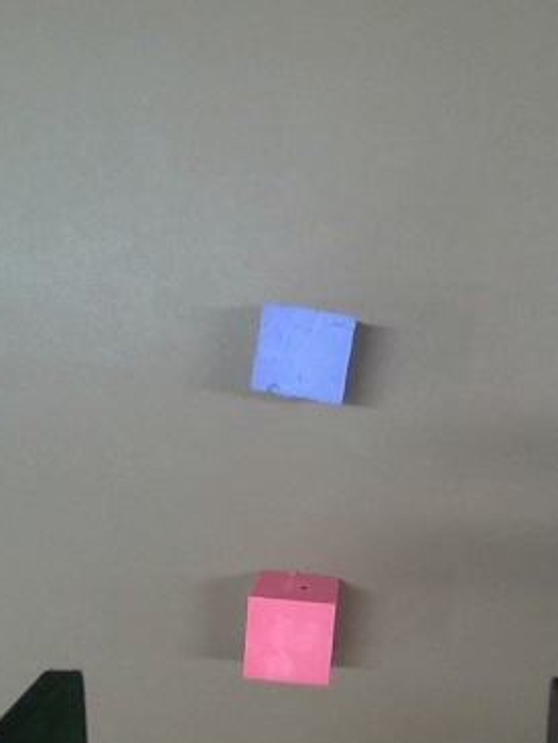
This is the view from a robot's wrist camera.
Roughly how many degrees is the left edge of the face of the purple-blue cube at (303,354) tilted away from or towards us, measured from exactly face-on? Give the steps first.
Normal (right, down, forward): x=-0.08, y=0.02, z=-1.00
Result: 3° away.
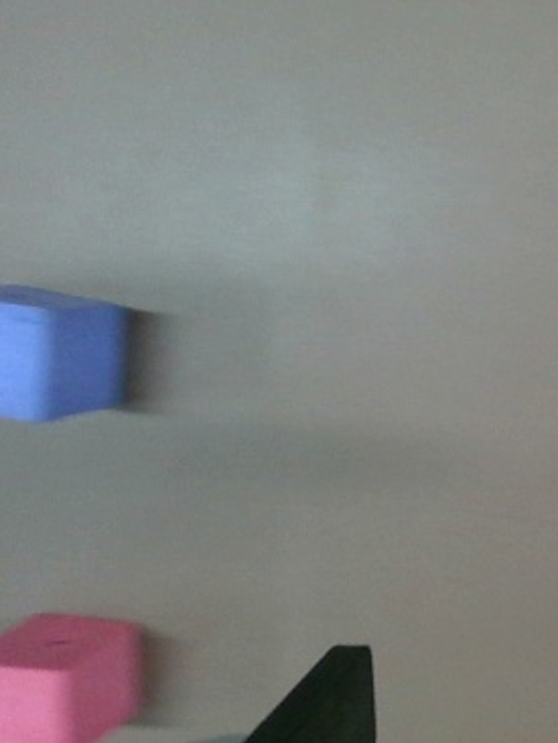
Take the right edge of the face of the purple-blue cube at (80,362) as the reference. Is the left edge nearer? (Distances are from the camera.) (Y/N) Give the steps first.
Normal (right, down, forward): x=0.90, y=0.14, z=-0.41
Result: Y
